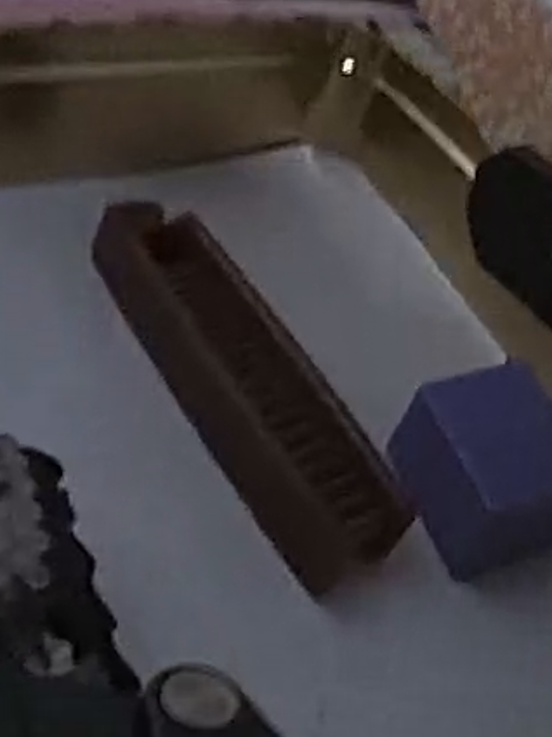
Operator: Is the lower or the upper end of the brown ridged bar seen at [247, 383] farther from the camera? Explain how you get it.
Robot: Ends: upper [114, 201]; lower [365, 571]
Axis, lower to upper (right, down, forward): [-0.57, -0.71, 0.41]
Result: upper
